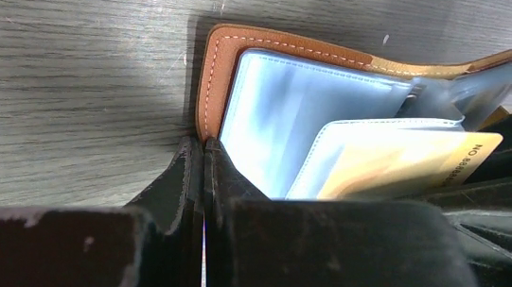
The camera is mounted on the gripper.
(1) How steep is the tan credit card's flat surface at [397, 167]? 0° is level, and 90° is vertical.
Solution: 33 deg
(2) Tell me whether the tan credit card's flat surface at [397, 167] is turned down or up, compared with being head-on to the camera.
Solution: Down
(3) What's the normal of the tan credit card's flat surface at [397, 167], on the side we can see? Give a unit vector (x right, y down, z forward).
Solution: x=0.05, y=0.71, z=-0.70
